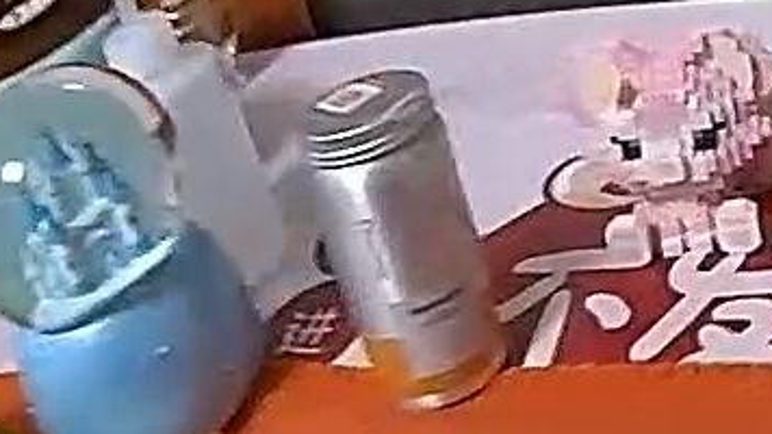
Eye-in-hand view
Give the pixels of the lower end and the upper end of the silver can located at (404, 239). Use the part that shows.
(454, 402) and (360, 74)
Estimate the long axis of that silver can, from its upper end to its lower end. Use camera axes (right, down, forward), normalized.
x=0.29, y=0.88, z=0.37
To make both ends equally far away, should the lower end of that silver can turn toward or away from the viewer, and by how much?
turn it 23 degrees toward the viewer
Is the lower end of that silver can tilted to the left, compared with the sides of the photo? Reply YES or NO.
NO
